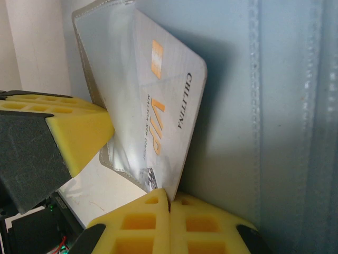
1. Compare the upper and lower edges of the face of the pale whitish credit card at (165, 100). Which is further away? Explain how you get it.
Normal (right, down, forward): x=-0.84, y=0.16, z=-0.51
Result: Lower.
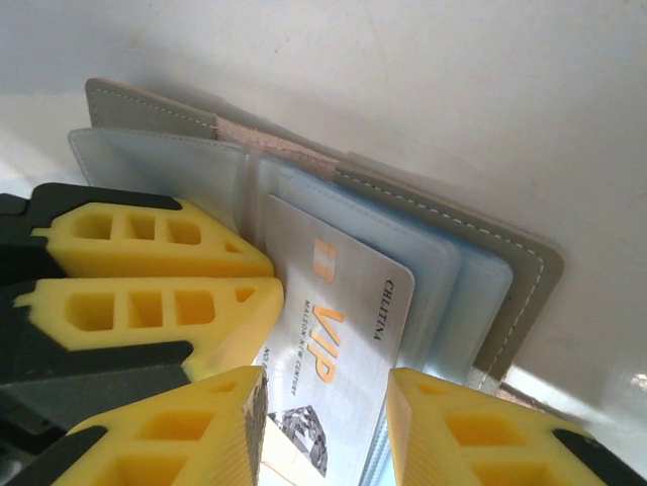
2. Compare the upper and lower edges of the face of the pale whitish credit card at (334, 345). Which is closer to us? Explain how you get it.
Normal (right, down, forward): x=-0.63, y=0.28, z=-0.73
Result: Upper.
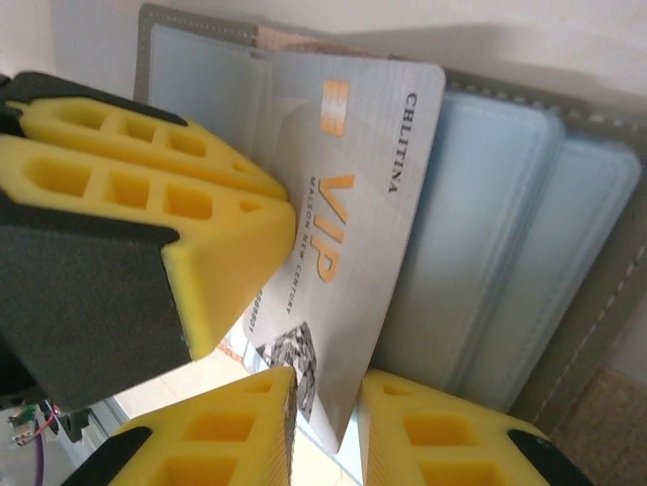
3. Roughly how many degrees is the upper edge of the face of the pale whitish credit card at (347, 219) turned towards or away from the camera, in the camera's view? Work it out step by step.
Normal (right, down, forward): x=-0.76, y=0.09, z=-0.65
Result: Towards by 4 degrees.
